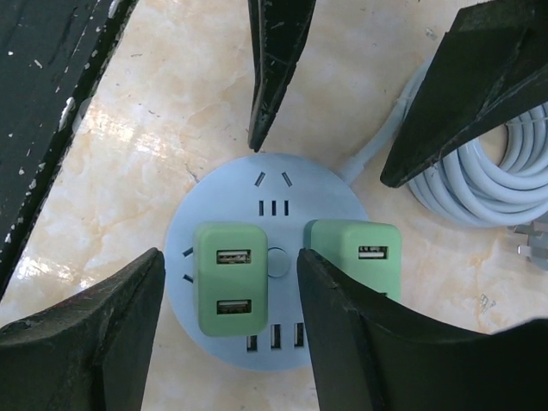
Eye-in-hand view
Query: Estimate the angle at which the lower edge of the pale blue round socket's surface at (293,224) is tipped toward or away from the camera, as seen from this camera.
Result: away by 3°
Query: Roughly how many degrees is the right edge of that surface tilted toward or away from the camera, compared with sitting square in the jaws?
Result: away by 8°
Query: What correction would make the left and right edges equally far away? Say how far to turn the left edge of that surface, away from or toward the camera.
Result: turn it away from the camera by 17°
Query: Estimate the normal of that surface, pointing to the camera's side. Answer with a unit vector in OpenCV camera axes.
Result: (0.23, 0.00, -0.97)
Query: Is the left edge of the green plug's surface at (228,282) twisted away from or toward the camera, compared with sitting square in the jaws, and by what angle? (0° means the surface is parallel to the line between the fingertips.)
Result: toward by 8°
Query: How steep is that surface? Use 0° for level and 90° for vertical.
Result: 1°
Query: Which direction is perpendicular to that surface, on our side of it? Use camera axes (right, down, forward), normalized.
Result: (0.23, -0.01, -0.97)
